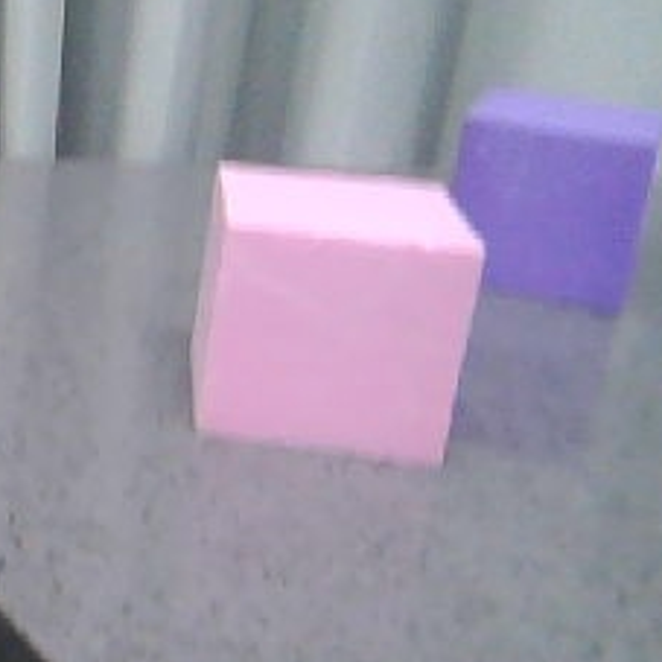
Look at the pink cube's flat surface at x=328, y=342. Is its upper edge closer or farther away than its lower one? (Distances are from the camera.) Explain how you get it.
Normal (right, down, forward): x=0.08, y=0.35, z=-0.93
Result: closer
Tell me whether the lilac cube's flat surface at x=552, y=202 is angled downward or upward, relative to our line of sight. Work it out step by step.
Normal (right, down, forward): x=-0.25, y=0.29, z=-0.92
Result: downward
